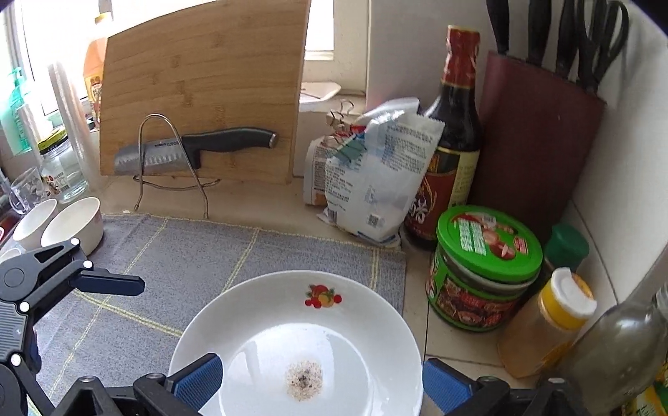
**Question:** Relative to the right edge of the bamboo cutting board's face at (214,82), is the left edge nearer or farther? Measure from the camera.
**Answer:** Farther

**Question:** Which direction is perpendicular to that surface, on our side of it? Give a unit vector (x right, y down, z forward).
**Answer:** [-0.22, 0.21, -0.95]

